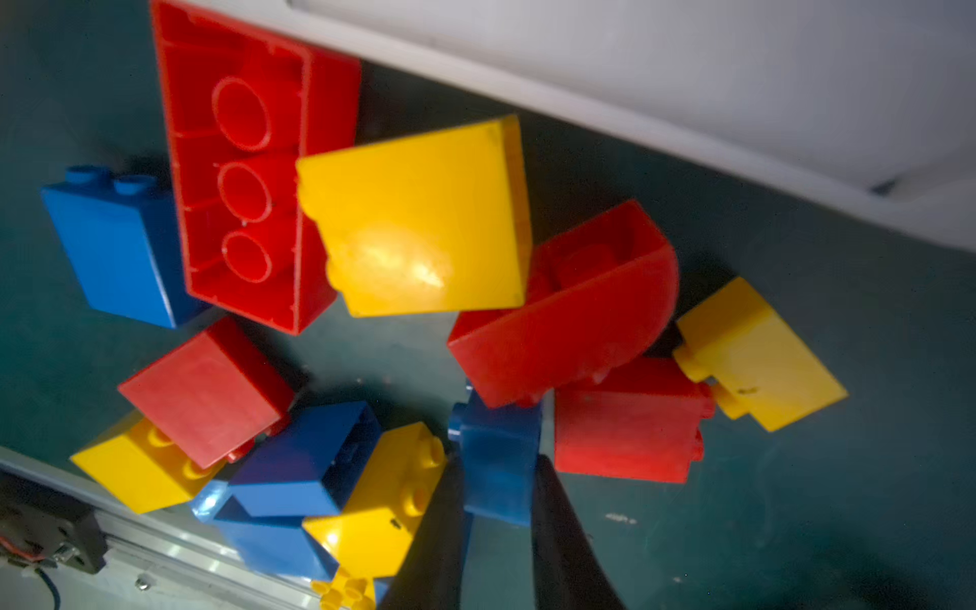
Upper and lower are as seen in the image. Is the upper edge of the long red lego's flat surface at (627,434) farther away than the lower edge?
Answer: no
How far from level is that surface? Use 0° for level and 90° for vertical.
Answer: 1 degree
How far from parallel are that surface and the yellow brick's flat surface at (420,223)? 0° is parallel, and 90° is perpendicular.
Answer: 3 degrees
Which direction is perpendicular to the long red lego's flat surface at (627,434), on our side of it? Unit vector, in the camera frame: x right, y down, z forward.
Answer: x=-0.14, y=0.49, z=-0.86
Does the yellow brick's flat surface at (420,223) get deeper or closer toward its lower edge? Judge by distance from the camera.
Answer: deeper
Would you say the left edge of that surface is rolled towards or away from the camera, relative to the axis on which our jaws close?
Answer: away
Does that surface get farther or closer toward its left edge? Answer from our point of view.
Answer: farther
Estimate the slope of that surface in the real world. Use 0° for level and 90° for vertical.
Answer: 2 degrees
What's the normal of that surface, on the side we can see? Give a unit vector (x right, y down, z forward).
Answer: x=-0.16, y=0.45, z=-0.88
